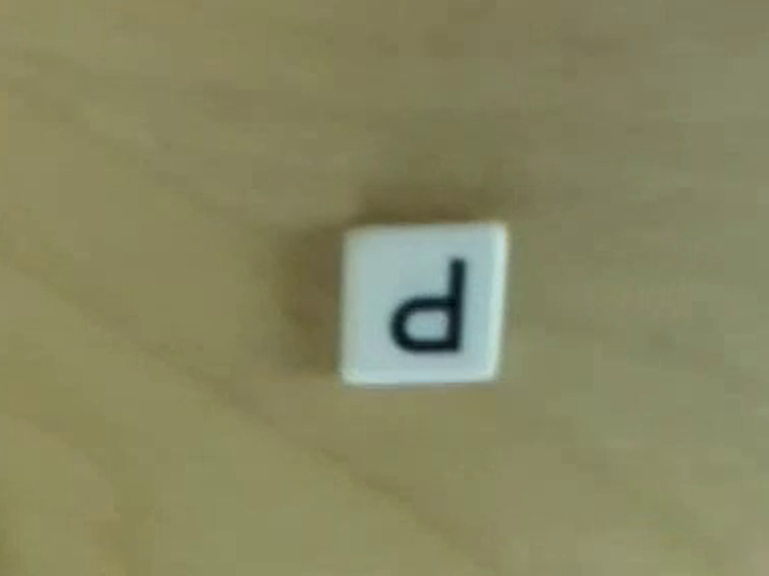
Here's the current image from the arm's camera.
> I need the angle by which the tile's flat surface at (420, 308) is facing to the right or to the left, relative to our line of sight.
right by 6°
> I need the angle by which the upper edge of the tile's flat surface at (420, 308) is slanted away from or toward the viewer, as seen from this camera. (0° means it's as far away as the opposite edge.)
toward by 11°
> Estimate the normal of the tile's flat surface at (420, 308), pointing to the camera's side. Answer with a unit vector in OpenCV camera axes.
[0.09, 0.17, -0.98]
